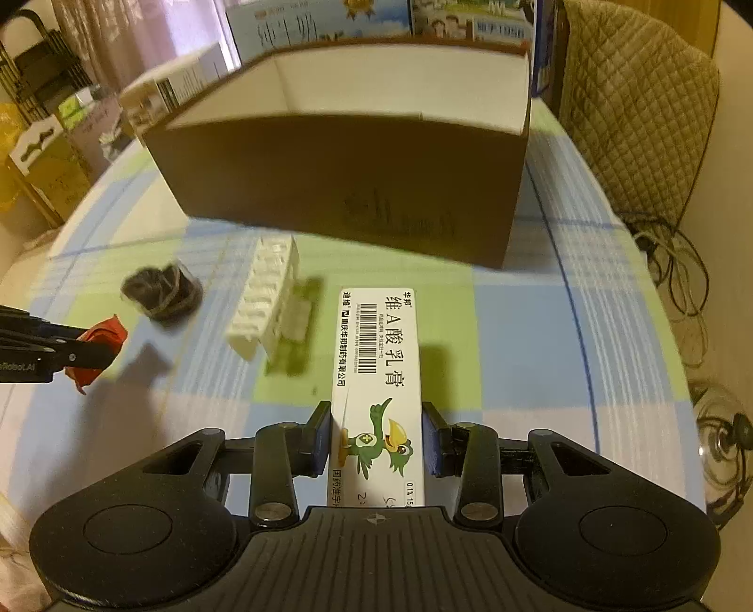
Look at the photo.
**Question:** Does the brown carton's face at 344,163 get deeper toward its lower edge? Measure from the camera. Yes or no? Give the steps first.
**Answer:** Normal (right, down, forward): x=-0.36, y=0.79, z=-0.50
Result: Yes

